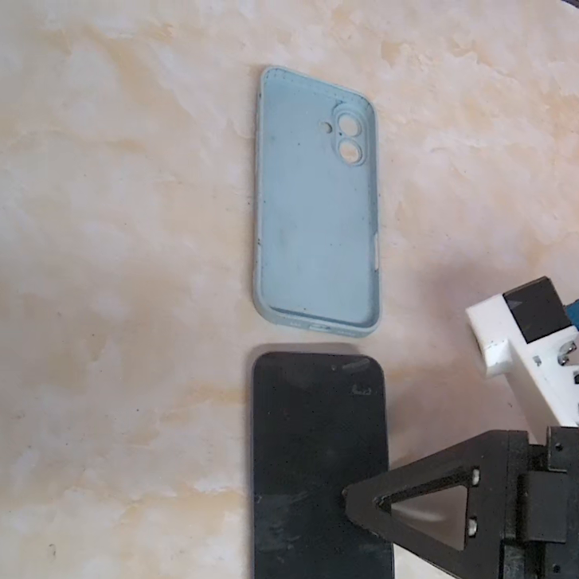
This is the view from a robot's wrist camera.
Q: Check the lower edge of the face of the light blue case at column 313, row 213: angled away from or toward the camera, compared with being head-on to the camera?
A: toward
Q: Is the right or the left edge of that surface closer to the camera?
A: left
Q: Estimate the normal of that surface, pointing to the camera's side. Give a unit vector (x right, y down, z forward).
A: (0.29, -0.45, -0.85)
